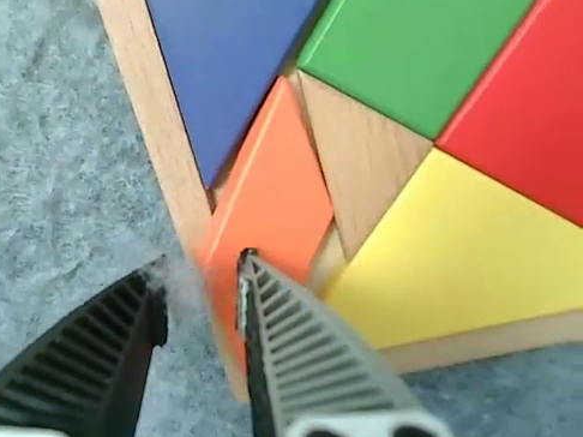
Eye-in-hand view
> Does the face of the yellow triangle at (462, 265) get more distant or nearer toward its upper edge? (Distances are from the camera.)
nearer
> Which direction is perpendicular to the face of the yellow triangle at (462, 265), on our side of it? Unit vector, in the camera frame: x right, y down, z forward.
[0.06, 0.38, -0.92]
